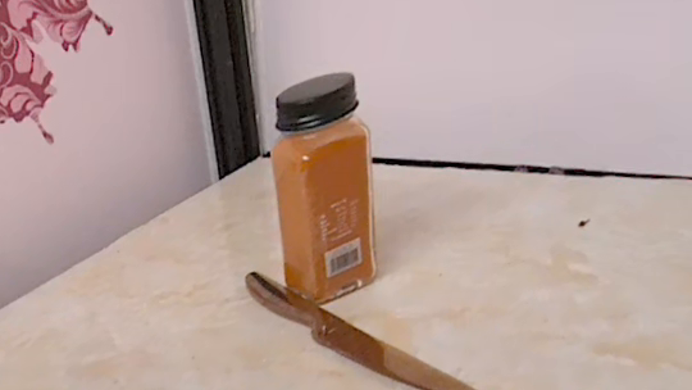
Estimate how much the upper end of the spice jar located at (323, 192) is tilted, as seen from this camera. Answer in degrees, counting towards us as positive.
15
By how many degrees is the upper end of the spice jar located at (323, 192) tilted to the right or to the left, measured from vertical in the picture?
3 deg left.
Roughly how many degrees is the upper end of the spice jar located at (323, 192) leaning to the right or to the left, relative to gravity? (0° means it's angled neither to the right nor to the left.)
1 deg right.
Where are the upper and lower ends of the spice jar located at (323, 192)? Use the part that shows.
(316, 77) and (329, 299)
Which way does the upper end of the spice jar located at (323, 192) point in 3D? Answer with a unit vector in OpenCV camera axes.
x=-0.12, y=-0.96, z=-0.26
